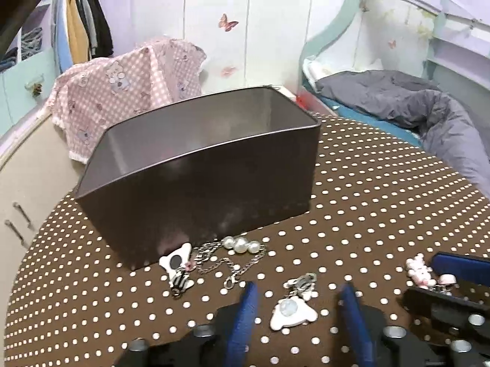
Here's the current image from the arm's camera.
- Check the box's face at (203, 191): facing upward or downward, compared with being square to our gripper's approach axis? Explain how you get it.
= Normal (right, down, forward): x=0.29, y=0.58, z=-0.76
Fingers: x=0.22, y=-0.06, z=0.97
Result: downward
